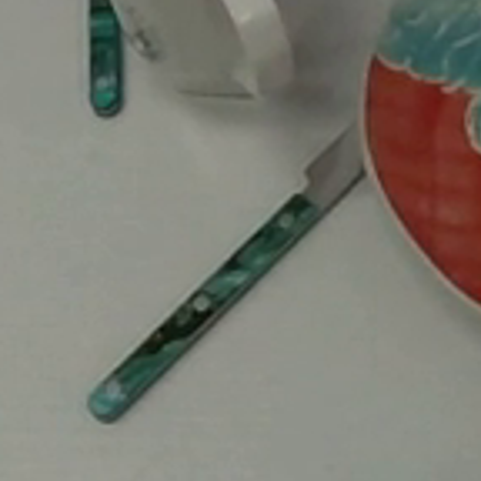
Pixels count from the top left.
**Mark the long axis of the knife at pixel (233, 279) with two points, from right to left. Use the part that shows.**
(372, 141) and (95, 415)

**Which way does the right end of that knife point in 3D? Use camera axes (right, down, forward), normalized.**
[0.69, -0.67, 0.26]

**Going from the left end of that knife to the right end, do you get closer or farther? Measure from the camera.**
farther

